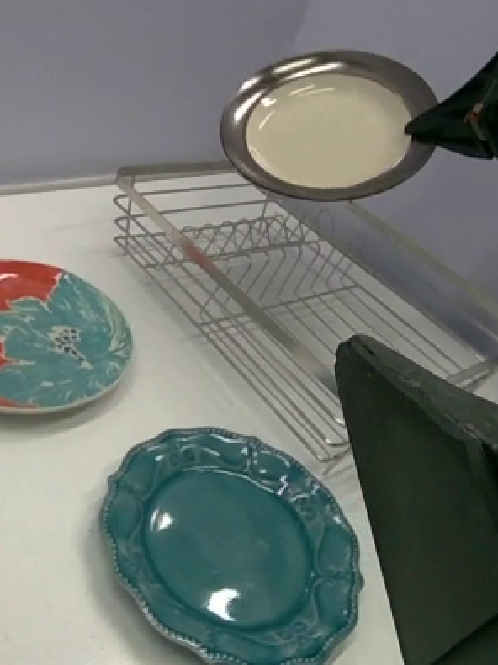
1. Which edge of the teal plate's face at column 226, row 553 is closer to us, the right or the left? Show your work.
Normal (right, down, forward): x=0.31, y=-0.74, z=-0.60
Result: left
